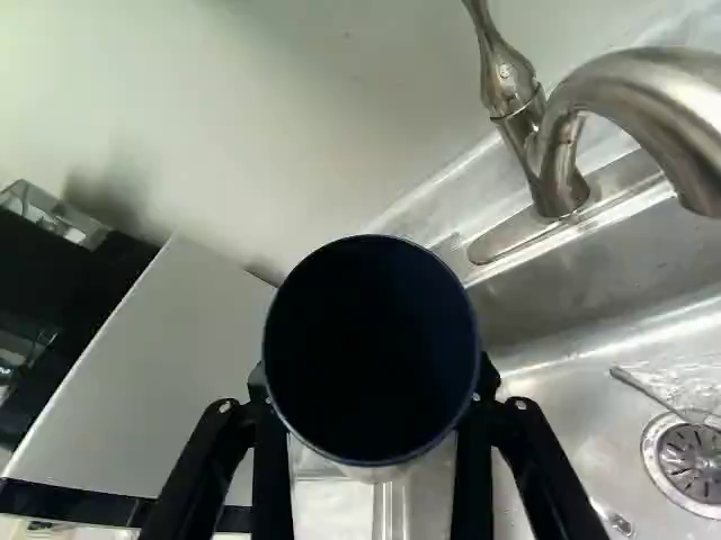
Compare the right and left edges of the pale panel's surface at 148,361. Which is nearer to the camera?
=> Left.
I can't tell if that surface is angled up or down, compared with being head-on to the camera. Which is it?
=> Up.
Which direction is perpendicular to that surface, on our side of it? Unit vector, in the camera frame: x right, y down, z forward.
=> (0.74, -0.43, -0.52)
